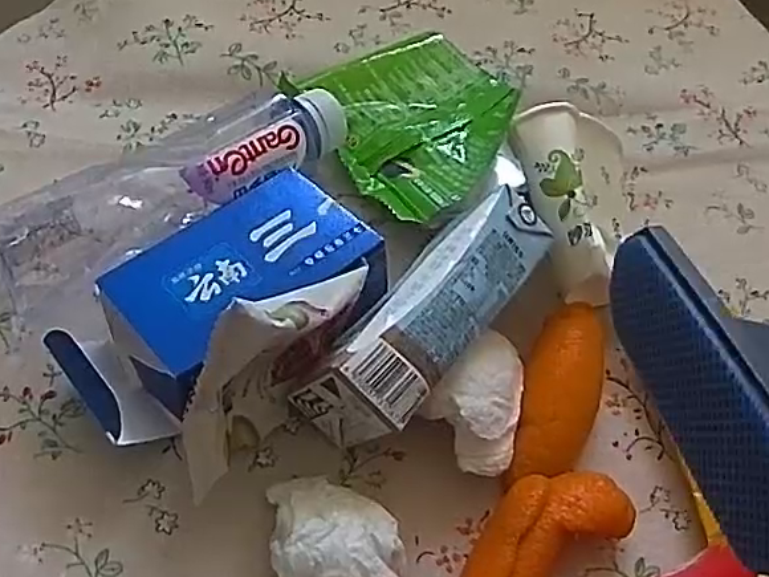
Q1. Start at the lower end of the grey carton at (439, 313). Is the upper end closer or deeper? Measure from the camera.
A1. deeper

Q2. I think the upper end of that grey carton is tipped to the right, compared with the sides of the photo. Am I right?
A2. yes

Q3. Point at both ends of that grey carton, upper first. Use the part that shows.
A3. (543, 178) and (328, 442)

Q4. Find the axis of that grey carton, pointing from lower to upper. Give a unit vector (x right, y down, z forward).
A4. [0.56, -0.63, 0.54]

